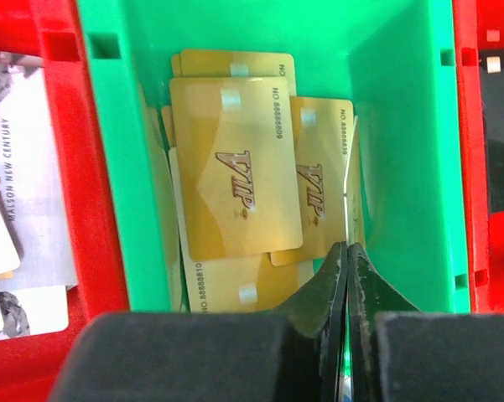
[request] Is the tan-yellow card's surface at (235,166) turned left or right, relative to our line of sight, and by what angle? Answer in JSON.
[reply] {"direction": "right", "degrees": 3}
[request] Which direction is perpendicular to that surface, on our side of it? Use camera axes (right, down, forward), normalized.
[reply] x=0.10, y=0.04, z=-0.99
